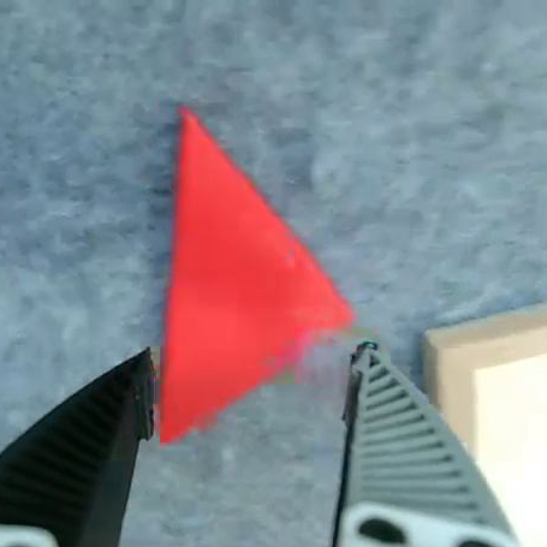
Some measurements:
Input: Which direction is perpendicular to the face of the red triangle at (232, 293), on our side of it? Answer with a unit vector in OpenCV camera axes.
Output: [0.23, 0.43, -0.88]
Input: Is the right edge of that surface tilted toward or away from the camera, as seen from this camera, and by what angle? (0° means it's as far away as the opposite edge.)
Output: 11 deg away from the camera
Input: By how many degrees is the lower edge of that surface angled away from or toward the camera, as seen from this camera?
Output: 28 deg away from the camera
